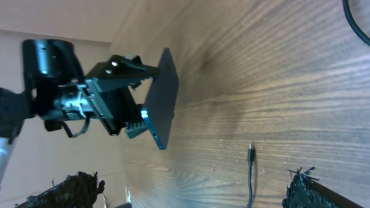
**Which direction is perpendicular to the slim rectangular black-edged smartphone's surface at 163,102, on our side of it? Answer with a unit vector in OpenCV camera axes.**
(0.96, -0.11, -0.24)

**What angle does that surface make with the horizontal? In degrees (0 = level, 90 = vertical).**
48 deg

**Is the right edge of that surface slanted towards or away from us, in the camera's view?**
Away from us

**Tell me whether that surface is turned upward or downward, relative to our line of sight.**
Upward

